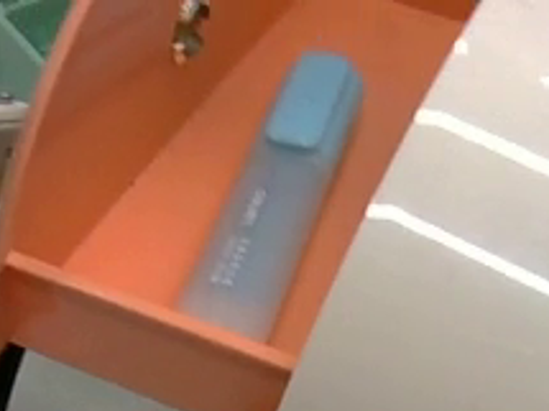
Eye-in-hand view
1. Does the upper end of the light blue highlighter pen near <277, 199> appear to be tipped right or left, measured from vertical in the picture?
right
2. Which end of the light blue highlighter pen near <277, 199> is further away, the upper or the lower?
the upper end
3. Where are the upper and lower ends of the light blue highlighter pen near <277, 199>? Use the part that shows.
<337, 54> and <222, 329>
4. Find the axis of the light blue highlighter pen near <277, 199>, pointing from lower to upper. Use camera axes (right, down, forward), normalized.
[0.26, -0.61, 0.75]
